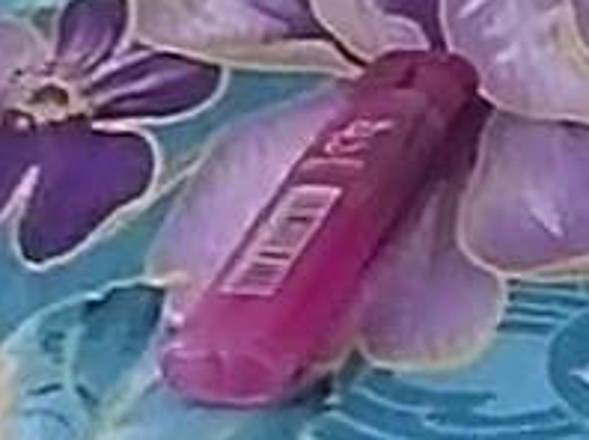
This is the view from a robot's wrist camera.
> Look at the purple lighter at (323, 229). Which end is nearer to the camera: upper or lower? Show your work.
Ends: lower (208, 415); upper (444, 48)
Axis, upper to lower (right, down, forward): x=-0.40, y=0.60, z=-0.69
Result: lower
